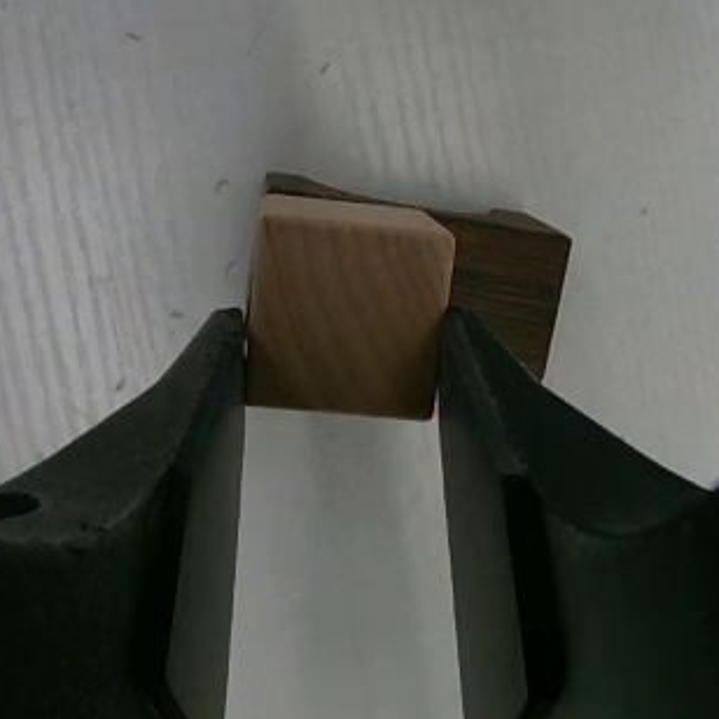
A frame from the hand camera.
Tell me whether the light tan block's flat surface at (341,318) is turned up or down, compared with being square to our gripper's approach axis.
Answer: Up
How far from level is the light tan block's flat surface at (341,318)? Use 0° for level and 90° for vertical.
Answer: 6°
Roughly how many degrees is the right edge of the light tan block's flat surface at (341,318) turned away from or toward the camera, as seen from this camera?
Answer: 0°
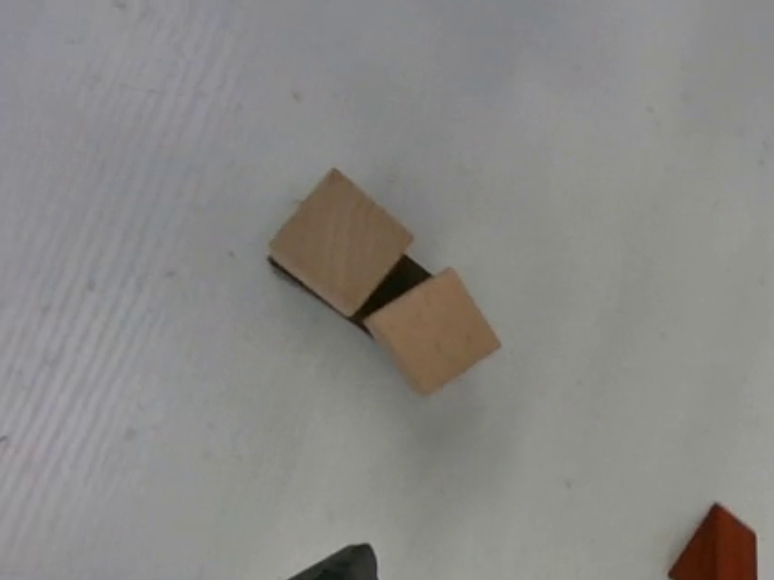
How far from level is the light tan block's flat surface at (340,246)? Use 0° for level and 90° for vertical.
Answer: 4°
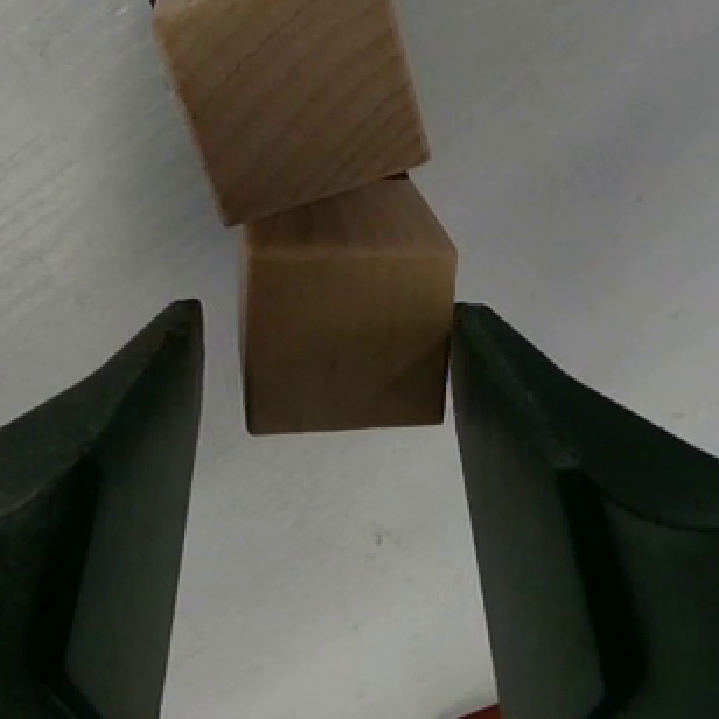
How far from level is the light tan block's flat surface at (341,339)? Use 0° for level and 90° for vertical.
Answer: 9°
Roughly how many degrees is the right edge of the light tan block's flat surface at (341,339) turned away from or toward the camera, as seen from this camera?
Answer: 0°
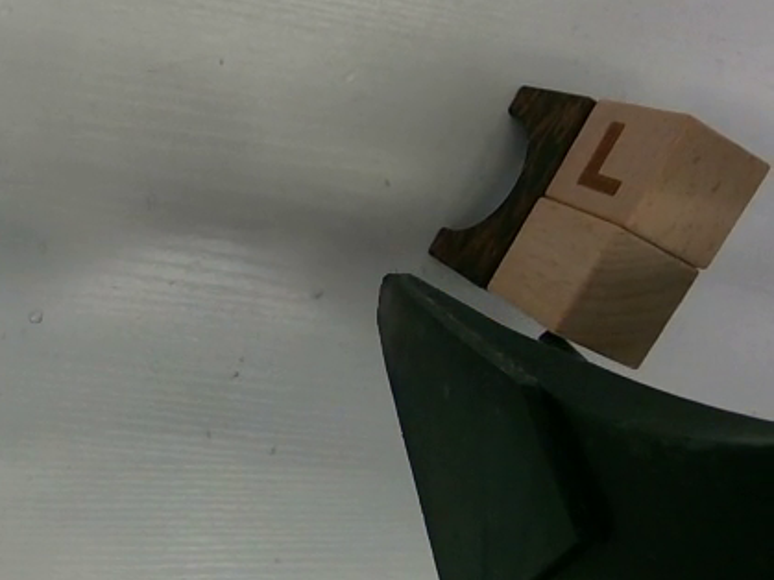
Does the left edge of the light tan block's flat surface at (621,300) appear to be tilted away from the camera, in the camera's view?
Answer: No
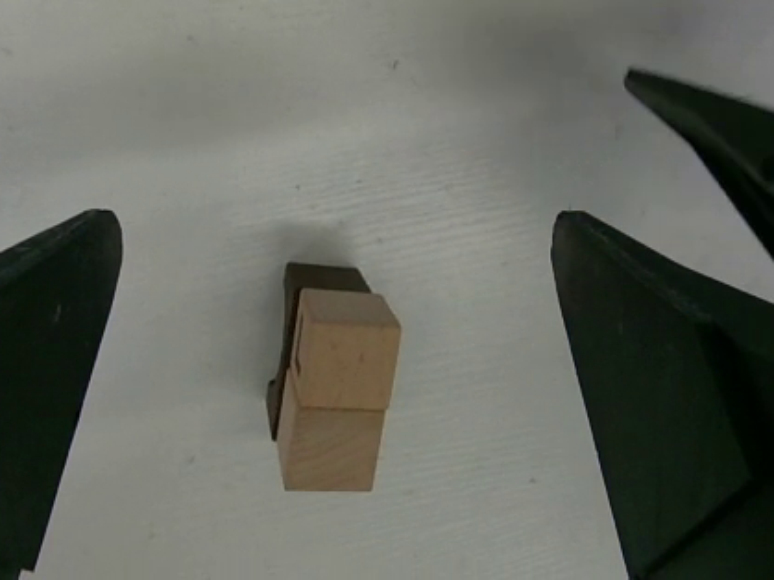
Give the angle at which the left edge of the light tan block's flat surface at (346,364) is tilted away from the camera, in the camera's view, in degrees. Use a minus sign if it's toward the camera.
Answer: -12
